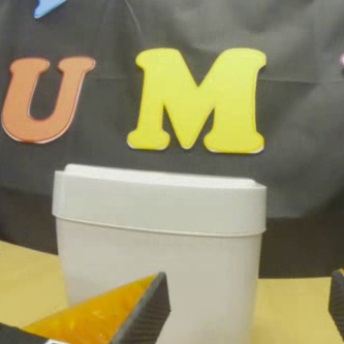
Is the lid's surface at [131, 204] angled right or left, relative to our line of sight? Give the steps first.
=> Normal (right, down, forward): [-0.13, 0.06, -0.99]
Result: Left.
